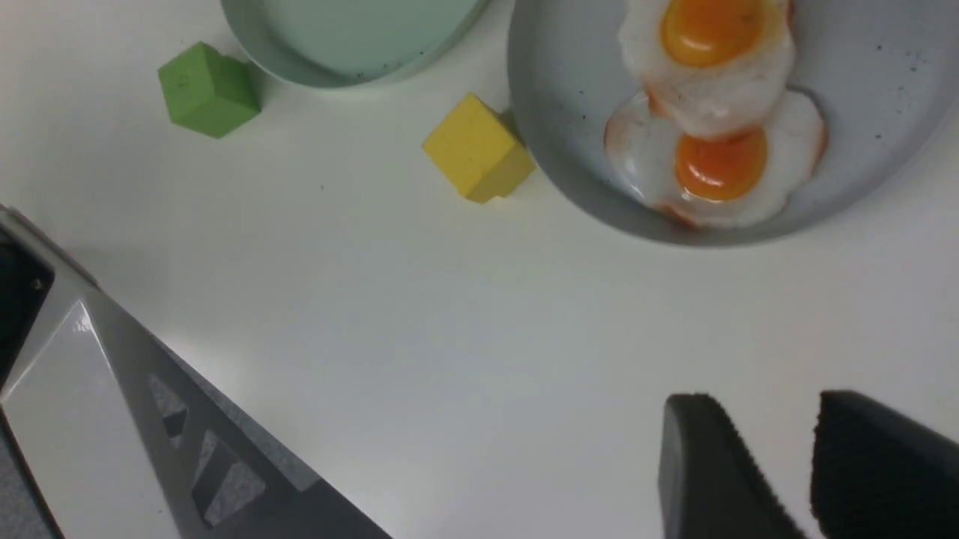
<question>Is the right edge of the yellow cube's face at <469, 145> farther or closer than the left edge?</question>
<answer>closer</answer>
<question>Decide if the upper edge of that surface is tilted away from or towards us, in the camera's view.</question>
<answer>away</answer>
